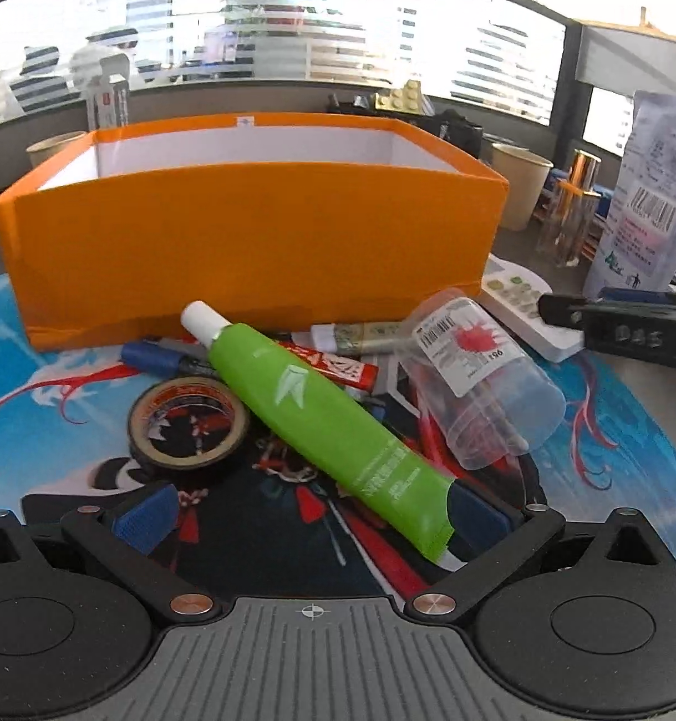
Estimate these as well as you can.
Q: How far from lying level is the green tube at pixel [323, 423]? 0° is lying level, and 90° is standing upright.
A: 7°
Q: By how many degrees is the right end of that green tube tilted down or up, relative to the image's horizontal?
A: 40° down
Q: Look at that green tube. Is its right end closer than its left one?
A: yes
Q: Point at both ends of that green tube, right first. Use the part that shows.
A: [461, 536] and [186, 306]
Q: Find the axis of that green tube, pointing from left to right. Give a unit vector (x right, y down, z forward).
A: (0.75, 0.57, -0.34)
